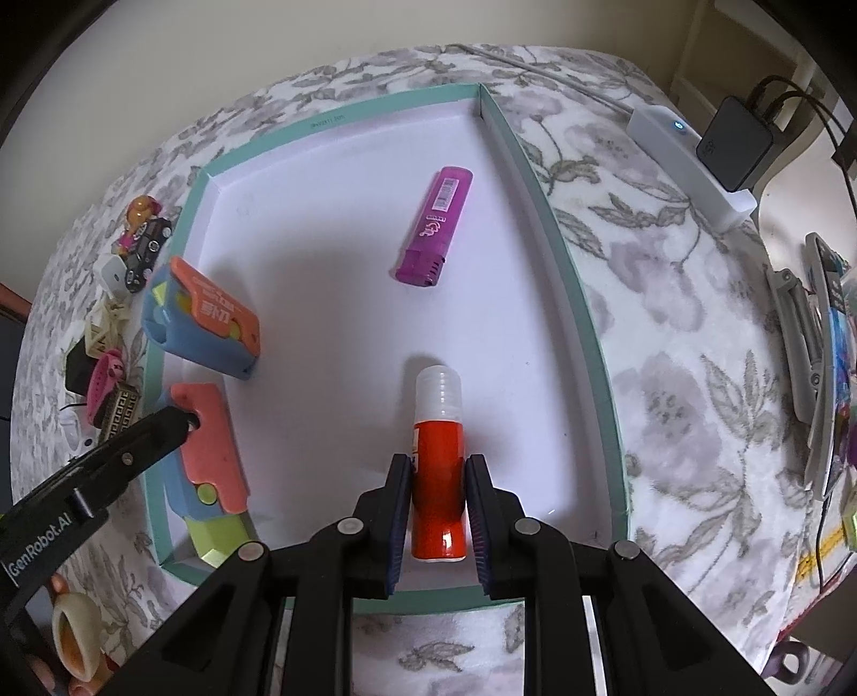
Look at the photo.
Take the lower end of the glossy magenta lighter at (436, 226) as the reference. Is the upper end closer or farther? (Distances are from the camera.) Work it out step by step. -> Ends: upper (459, 166); lower (414, 286)
Axis, lower to upper (right, down, forward): [0.28, -0.93, 0.24]
Result: Farther
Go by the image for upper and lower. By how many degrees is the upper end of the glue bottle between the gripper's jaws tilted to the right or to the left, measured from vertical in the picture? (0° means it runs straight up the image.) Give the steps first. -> Ends: upper (435, 365); lower (441, 561)
Result: To the left by 2 deg
